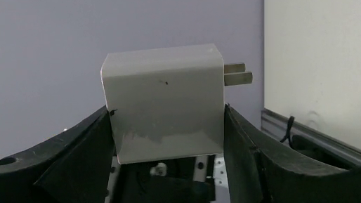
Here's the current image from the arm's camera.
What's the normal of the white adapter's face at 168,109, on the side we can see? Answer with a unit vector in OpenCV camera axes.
x=0.01, y=0.47, z=-0.88
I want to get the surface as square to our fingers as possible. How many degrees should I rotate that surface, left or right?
turn it left by 1°
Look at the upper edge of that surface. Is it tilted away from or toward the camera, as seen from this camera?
toward the camera
